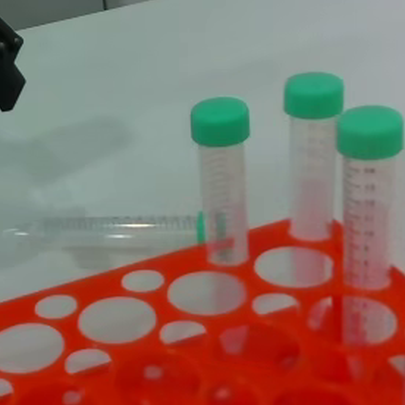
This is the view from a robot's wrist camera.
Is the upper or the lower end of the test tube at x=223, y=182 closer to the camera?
upper
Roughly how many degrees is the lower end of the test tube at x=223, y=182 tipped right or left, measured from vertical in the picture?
right by 3 degrees
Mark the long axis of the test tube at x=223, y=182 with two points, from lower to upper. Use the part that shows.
x=227, y=266 and x=219, y=98
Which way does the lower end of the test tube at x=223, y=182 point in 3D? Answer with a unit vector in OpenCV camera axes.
x=0.05, y=0.79, z=0.61
